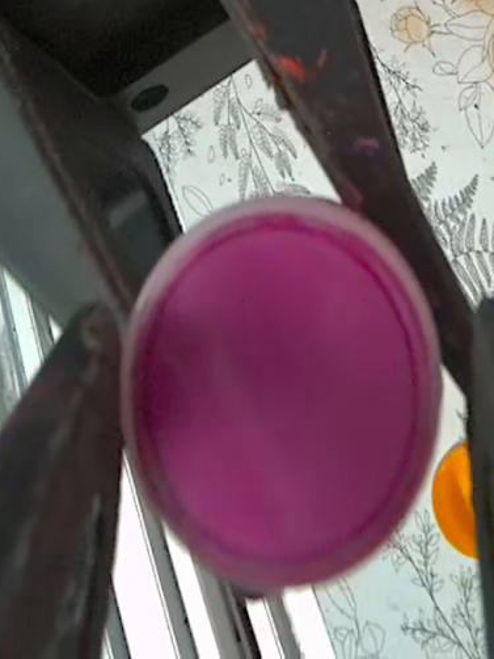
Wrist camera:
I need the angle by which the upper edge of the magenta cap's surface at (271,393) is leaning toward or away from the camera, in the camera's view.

12 degrees toward the camera.

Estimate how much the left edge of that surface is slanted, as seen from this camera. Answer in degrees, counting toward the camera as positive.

-5

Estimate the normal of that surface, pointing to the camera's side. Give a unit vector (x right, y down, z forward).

[-0.12, 0.16, -0.98]

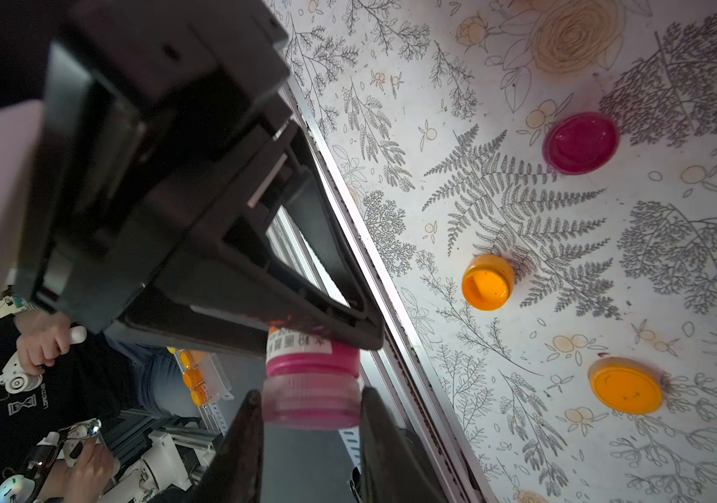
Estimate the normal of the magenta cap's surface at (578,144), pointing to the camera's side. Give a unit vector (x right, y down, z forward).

[-0.39, 0.32, -0.86]

